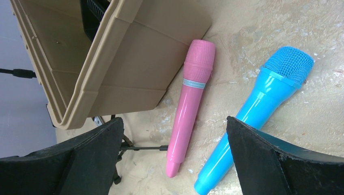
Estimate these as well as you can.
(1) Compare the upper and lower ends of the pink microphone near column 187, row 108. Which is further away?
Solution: lower
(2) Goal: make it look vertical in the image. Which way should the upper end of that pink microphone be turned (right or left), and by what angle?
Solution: turn it 15 degrees left
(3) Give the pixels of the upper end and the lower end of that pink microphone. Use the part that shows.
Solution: column 205, row 40 and column 169, row 177
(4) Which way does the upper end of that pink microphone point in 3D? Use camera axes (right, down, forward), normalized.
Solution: x=0.22, y=-0.95, z=-0.22
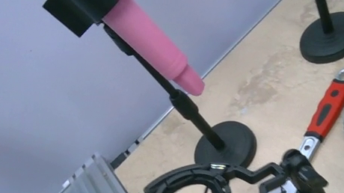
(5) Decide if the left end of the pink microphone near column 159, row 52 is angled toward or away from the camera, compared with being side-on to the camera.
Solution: toward
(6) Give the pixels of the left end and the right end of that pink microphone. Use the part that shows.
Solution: column 110, row 8 and column 202, row 92
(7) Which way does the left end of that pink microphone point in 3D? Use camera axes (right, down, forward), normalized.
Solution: x=-0.71, y=-0.58, z=-0.39
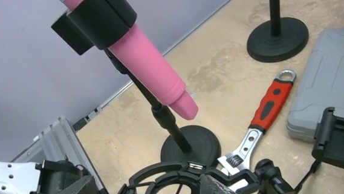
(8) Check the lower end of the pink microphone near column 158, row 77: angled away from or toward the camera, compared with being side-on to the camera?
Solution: away
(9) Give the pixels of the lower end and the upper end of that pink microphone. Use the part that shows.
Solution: column 195, row 116 and column 118, row 36
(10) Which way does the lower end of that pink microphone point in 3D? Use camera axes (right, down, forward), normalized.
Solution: x=0.61, y=0.62, z=0.49
